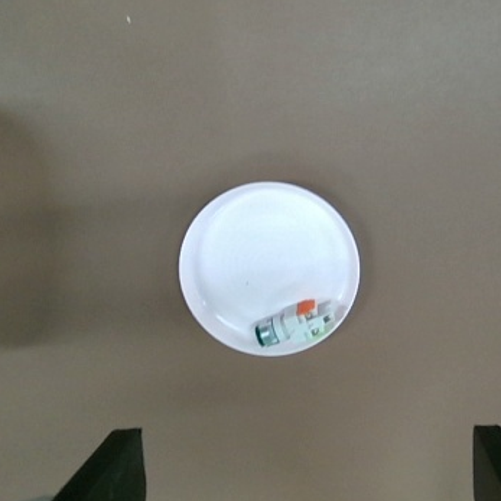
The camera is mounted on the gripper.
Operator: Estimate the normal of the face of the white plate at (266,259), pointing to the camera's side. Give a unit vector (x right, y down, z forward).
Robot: x=-0.12, y=0.25, z=-0.96
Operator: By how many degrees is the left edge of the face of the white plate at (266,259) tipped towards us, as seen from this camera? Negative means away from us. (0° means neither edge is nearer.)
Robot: -5
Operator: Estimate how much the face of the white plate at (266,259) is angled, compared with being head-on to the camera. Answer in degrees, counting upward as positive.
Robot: -15
